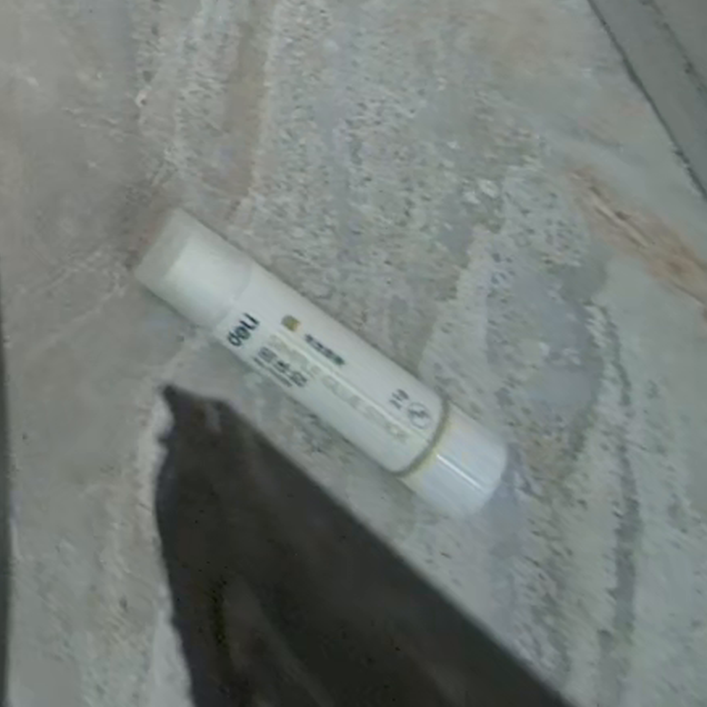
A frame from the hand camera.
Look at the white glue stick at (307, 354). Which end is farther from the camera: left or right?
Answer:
Right
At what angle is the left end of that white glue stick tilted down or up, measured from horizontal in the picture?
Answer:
Up by 37°
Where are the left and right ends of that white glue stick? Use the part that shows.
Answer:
(154, 237) and (491, 494)
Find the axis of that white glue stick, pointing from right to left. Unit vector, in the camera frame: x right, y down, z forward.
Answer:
x=-0.79, y=-0.56, z=-0.24
